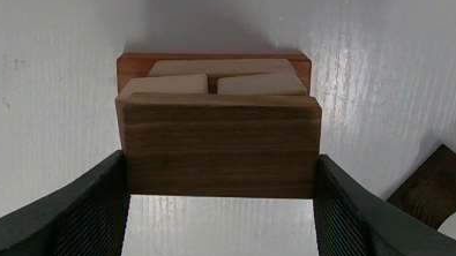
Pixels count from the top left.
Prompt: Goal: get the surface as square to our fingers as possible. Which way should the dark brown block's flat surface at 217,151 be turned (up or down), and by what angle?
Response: Turn it 36 degrees down.

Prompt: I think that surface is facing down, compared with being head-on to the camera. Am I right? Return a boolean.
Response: True

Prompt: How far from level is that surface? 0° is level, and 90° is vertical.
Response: 4 degrees.

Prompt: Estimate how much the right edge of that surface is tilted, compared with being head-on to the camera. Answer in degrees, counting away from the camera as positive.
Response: -3

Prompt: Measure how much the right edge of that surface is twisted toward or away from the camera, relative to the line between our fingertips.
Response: 1 degree away.

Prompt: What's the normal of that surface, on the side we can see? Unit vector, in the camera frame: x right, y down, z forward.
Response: x=-0.03, y=0.30, z=-0.95

